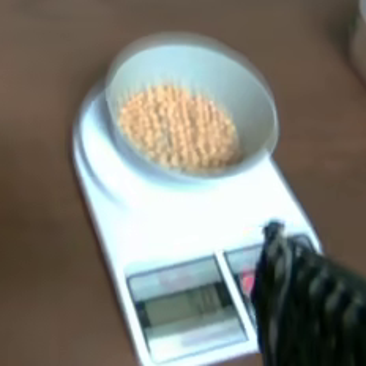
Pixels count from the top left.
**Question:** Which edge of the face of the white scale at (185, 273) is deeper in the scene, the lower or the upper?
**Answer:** The upper edge

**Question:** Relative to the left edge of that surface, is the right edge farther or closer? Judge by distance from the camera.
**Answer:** Farther

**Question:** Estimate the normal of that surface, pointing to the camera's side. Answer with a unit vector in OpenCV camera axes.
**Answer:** x=0.32, y=-0.38, z=-0.87

